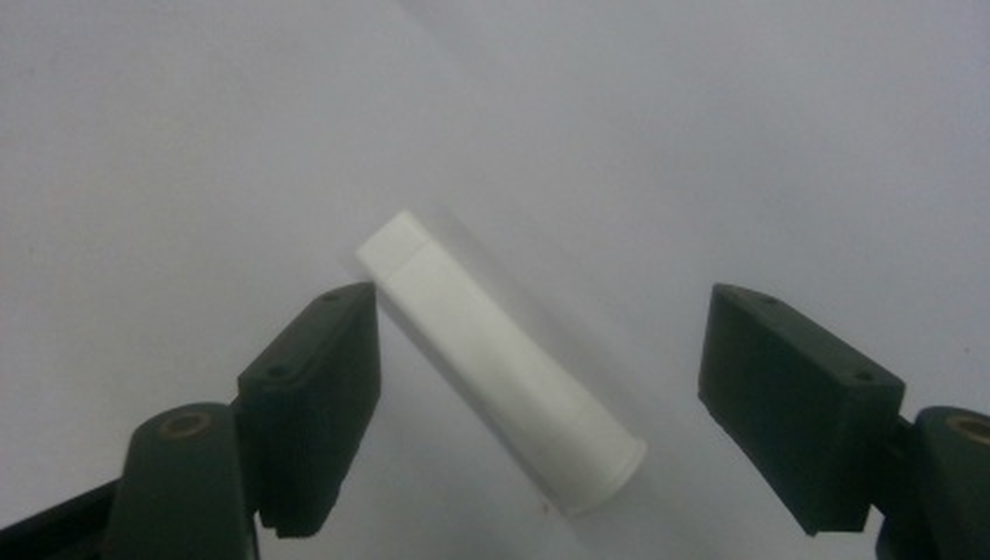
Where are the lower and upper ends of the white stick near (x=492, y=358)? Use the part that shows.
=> (x=613, y=495) and (x=379, y=231)
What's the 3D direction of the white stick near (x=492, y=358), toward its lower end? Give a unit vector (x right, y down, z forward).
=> [0.67, 0.73, -0.14]
